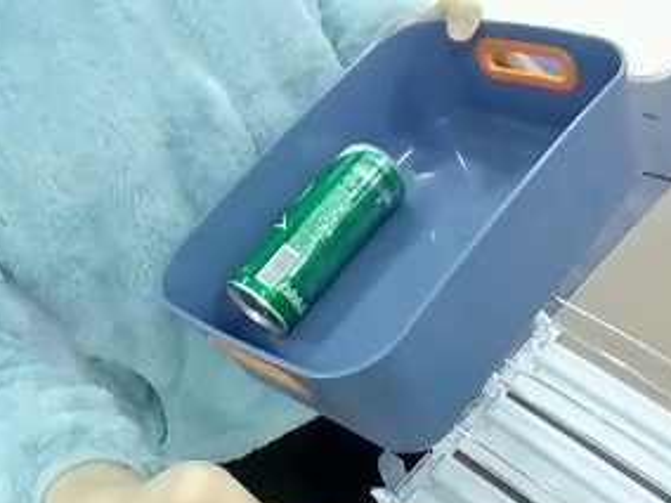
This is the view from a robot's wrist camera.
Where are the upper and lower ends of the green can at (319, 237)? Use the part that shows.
(391, 158) and (250, 318)
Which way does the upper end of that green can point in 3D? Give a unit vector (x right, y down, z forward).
x=0.61, y=-0.72, z=0.35
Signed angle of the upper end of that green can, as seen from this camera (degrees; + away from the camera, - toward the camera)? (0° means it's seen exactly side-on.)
21
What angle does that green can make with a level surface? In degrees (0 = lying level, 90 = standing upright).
0 degrees
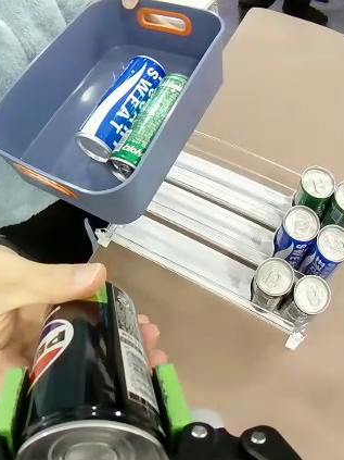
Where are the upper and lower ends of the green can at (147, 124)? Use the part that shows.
(180, 73) and (115, 176)
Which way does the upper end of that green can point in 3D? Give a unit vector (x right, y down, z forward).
x=0.42, y=-0.81, z=0.40
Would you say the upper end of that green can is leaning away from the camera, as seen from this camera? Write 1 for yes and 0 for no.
1
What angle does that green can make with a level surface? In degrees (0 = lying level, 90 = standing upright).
4 degrees
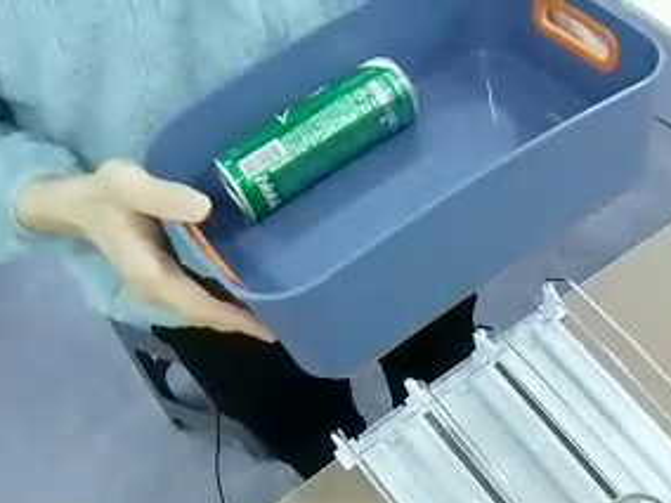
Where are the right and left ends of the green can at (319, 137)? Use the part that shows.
(410, 82) and (230, 196)
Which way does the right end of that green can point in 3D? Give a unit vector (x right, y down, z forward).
x=0.81, y=-0.56, z=0.17
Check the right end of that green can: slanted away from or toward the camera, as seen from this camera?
away
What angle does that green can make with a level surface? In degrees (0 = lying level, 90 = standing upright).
0 degrees
